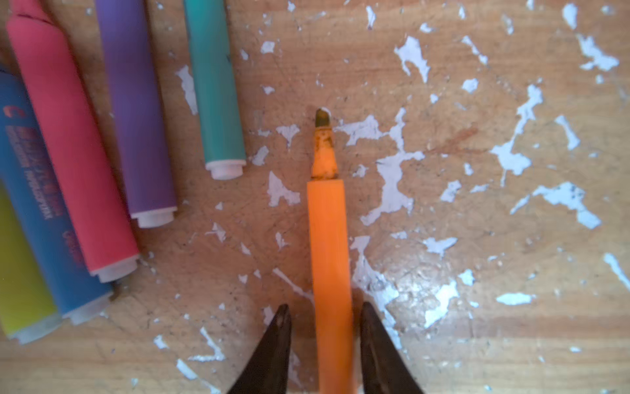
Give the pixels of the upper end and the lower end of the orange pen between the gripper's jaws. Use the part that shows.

x=320, y=109 and x=342, y=393

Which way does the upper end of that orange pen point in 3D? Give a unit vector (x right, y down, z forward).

x=-0.08, y=-1.00, z=-0.03

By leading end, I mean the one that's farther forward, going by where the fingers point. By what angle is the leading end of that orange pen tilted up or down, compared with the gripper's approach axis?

64° up

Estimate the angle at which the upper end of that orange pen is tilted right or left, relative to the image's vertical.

4° left

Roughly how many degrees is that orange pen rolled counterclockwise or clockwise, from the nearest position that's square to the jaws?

5° counterclockwise

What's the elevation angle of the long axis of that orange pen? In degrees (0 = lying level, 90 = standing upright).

1°

